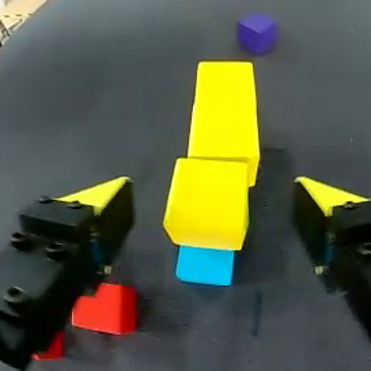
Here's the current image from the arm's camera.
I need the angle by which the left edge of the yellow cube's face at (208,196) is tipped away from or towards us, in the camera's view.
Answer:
5° away
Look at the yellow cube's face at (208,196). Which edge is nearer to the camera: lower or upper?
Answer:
lower
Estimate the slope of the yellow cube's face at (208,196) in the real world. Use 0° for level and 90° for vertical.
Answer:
1°
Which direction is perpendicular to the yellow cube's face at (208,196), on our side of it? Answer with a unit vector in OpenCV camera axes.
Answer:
[-0.15, -0.42, -0.90]
